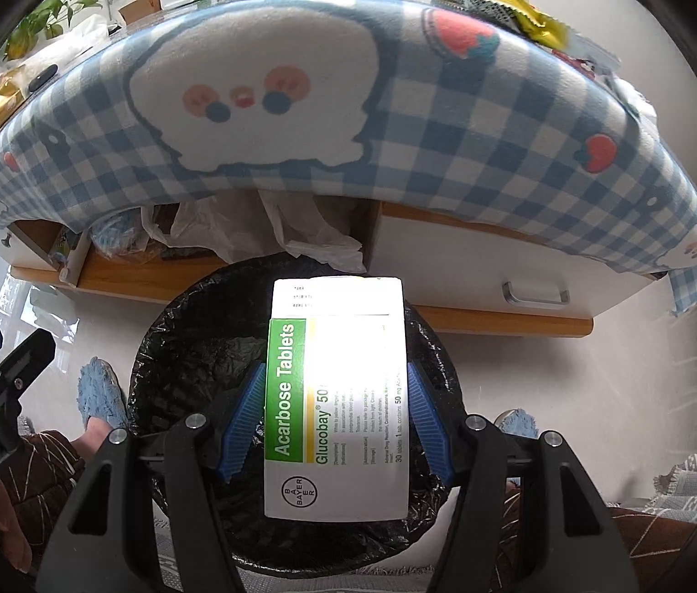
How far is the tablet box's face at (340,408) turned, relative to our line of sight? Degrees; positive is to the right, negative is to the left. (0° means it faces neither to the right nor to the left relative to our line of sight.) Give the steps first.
Normal (right, down, forward): x=0.02, y=-0.39, z=-0.92
Result: 0
